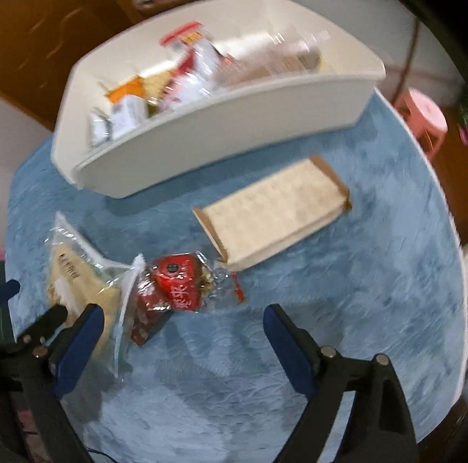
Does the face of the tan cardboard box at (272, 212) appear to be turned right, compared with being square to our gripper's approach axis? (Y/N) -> N
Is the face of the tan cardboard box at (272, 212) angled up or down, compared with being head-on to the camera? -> up
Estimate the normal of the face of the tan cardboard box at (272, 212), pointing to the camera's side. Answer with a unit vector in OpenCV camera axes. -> (-0.10, -0.41, -0.91)
